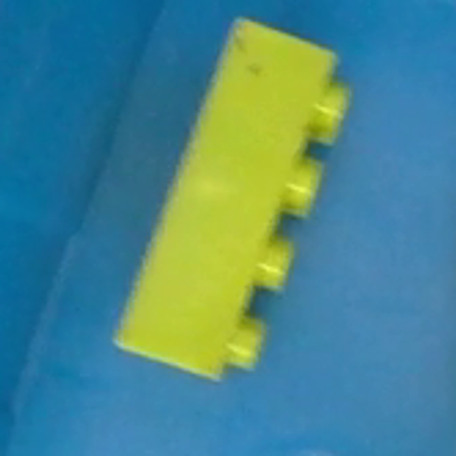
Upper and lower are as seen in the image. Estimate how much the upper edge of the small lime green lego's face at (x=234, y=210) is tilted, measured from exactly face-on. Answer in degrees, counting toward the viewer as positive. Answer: -6
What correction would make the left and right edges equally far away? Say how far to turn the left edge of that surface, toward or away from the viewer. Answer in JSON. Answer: {"turn": "toward", "degrees": 2}
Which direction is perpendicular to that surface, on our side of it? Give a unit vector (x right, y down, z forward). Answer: x=-0.03, y=-0.10, z=-0.99
